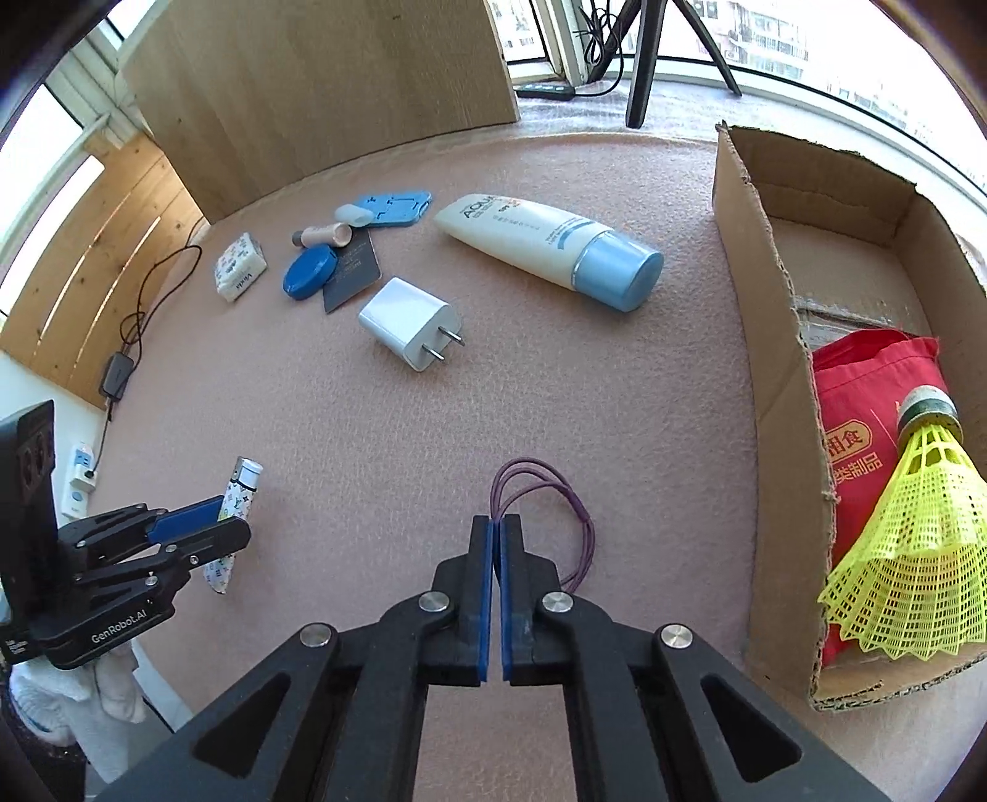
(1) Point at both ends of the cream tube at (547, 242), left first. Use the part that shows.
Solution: (437, 206) and (654, 290)
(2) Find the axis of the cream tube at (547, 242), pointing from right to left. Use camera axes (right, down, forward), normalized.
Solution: [-0.69, -0.52, 0.50]
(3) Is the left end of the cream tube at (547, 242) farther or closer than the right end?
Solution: Farther
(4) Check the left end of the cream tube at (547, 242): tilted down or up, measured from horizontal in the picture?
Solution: Up
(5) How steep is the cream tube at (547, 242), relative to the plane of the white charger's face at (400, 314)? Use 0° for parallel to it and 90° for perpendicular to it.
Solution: 1 degree
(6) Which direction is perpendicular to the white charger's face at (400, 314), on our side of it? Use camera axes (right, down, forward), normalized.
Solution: [-0.29, -0.41, -0.87]
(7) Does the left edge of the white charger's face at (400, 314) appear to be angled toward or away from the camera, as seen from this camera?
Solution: Away from the camera
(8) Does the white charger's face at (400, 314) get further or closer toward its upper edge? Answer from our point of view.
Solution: Further
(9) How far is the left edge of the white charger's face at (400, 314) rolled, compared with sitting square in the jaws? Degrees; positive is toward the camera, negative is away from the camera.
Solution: -17
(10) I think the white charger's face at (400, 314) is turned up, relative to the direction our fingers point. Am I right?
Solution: Yes
